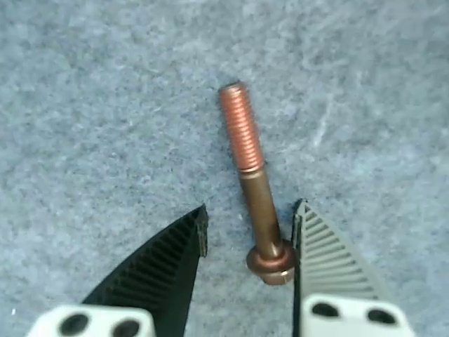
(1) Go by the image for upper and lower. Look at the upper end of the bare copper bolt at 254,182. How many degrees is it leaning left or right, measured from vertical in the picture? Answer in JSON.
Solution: {"direction": "left", "degrees": 13}
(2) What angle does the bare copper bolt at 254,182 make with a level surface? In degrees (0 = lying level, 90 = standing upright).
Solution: 2°
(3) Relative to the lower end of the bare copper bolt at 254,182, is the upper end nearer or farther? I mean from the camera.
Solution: Nearer
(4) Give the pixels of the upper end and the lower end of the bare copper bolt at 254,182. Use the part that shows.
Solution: 231,84 and 278,284
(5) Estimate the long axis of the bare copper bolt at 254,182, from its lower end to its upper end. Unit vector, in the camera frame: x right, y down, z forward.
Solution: (-0.24, -0.88, -0.40)
